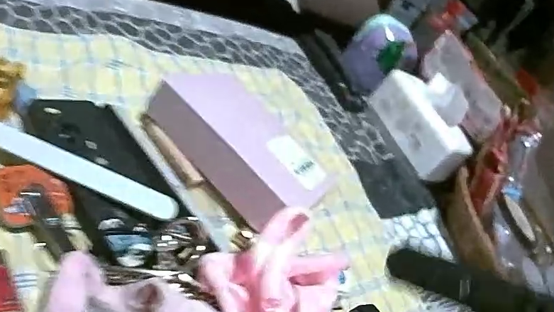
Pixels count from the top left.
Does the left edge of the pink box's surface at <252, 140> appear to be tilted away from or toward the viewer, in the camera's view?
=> toward
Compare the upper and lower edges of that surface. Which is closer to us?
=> lower
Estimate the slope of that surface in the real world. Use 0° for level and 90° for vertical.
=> 7 degrees
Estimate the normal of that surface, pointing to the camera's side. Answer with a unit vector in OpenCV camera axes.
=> x=0.60, y=-0.68, z=-0.43
